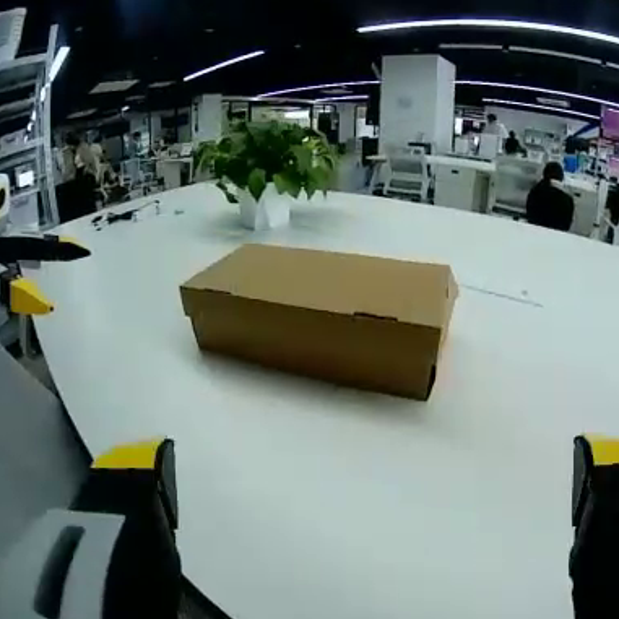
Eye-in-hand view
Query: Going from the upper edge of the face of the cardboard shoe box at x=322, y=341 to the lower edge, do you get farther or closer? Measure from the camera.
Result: Farther.
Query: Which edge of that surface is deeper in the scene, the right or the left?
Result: Left.
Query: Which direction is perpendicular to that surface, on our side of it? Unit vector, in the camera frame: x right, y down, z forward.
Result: (-0.40, 0.50, -0.77)
